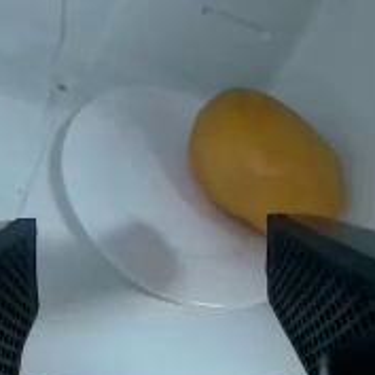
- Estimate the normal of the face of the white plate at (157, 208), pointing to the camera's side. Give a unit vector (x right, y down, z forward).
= x=0.41, y=-0.57, z=-0.71
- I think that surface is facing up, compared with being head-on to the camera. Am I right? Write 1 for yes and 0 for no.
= 1
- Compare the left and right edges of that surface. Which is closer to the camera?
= left
